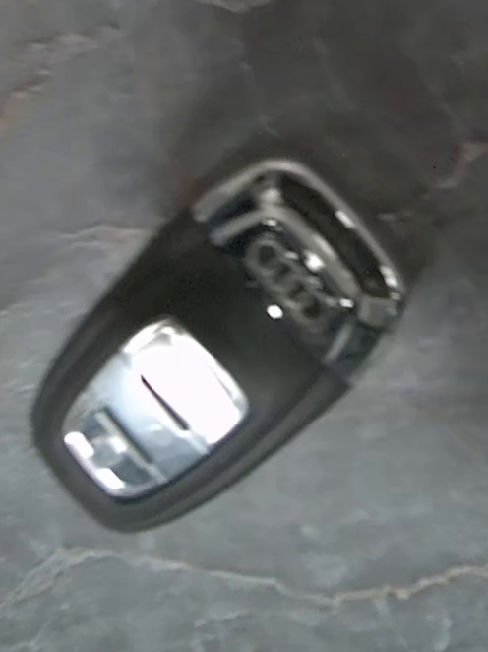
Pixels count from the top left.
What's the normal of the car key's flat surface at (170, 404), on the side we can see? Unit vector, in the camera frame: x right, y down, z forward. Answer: [-0.31, 0.52, -0.79]
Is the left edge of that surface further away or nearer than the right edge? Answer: further away
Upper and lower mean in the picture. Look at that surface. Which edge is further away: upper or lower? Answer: the lower edge
